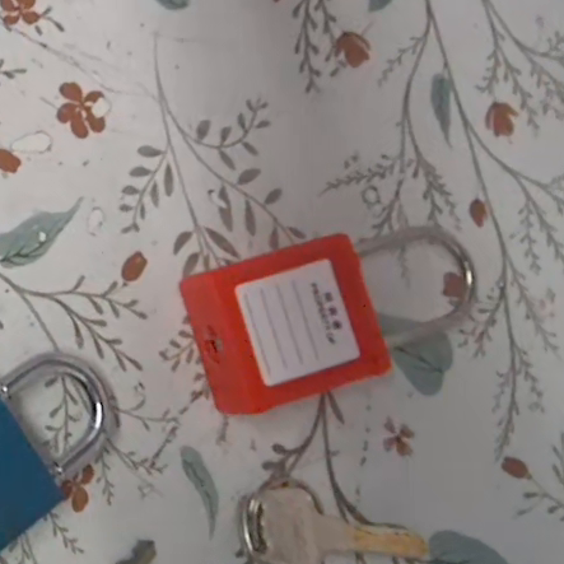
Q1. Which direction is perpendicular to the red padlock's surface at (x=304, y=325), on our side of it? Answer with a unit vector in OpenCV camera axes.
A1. [0.51, -0.10, -0.86]

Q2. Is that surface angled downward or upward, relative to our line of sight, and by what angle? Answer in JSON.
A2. {"direction": "up", "degrees": 4}

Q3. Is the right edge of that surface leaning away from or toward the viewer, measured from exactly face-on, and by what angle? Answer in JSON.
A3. {"direction": "away", "degrees": 32}

